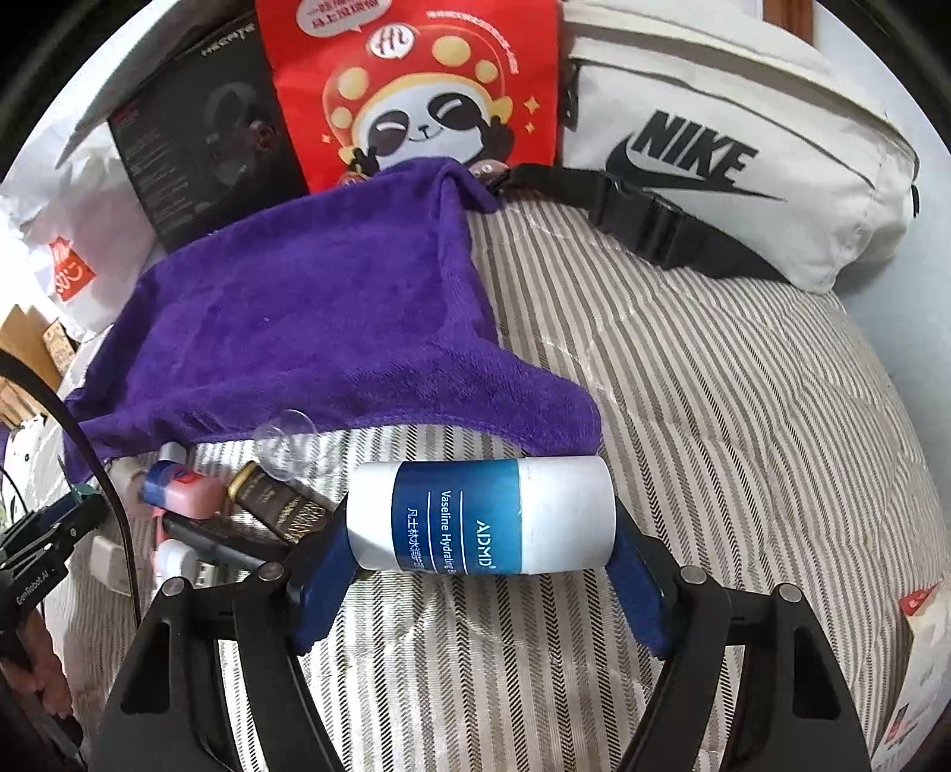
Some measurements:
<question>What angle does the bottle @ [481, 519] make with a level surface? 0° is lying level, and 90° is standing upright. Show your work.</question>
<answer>Ends: left [346, 517]; right [615, 510]
Axis, right to left (right, down, forward): x=-1.00, y=0.05, z=0.06
Up: x=-0.08, y=-0.58, z=-0.81
Result: 0°</answer>
